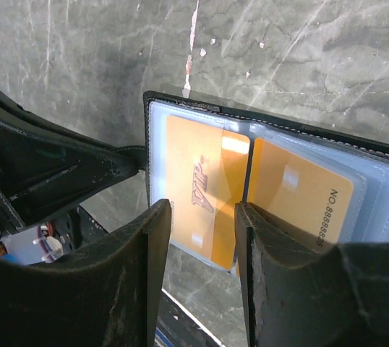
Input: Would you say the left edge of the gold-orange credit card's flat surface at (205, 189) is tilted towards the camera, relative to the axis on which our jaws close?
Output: No
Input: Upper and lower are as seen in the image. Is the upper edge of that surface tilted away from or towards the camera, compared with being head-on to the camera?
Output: Towards the camera
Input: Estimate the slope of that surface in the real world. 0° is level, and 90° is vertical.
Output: 3 deg
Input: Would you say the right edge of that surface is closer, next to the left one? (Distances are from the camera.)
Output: Yes
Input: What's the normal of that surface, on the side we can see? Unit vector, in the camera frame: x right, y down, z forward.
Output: x=-0.65, y=0.29, z=-0.70
